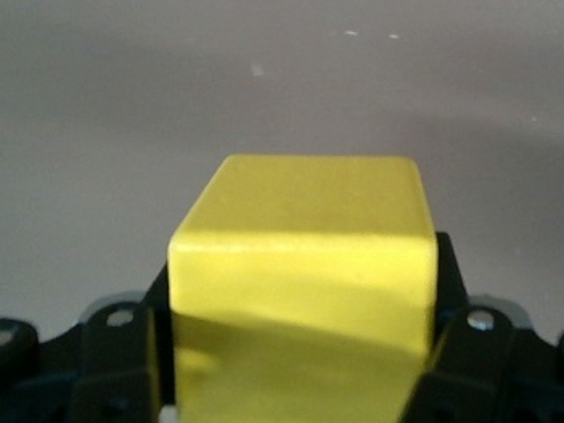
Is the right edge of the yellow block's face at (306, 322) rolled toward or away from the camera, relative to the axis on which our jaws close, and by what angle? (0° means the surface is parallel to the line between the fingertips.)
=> away by 3°
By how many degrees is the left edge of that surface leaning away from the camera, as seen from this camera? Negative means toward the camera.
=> 2
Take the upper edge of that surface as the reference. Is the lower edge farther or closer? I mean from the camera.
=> farther
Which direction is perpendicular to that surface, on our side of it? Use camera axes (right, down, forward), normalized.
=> x=-0.07, y=0.36, z=-0.93
